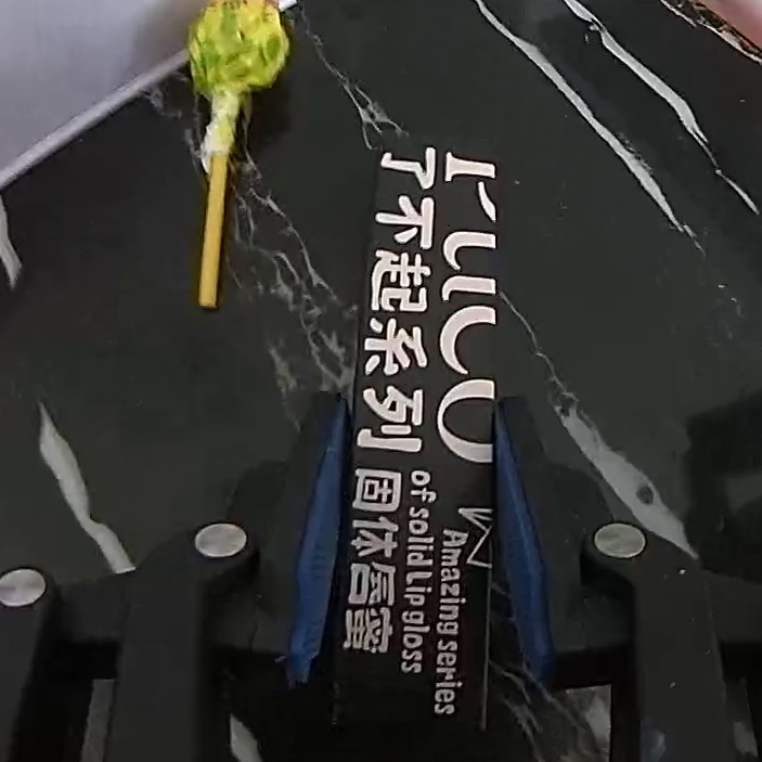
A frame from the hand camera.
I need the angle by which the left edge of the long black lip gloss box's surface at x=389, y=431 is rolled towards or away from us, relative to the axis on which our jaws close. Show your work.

Normal (right, down, forward): x=0.06, y=-0.29, z=-0.96
Line between the fingertips: x=1.00, y=0.01, z=-0.03
Result: towards by 5 degrees

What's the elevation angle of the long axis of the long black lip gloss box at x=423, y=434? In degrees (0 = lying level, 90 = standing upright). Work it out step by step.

Ends: upper x=442, y=138; lower x=400, y=726
Axis, lower to upper (right, down, forward): x=0.09, y=-0.95, z=0.29
Up: x=0.07, y=-0.28, z=-0.96
Result: 0 degrees

